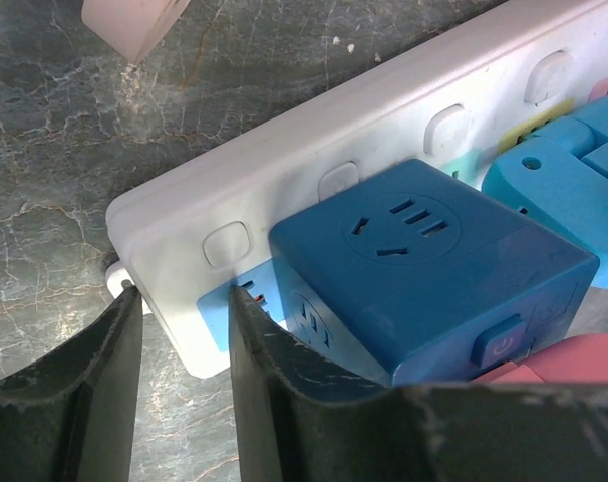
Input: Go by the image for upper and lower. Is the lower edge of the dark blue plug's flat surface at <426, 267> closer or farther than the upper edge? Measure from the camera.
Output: Closer.
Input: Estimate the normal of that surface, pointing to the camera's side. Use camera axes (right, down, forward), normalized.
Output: (-0.10, -0.70, -0.70)
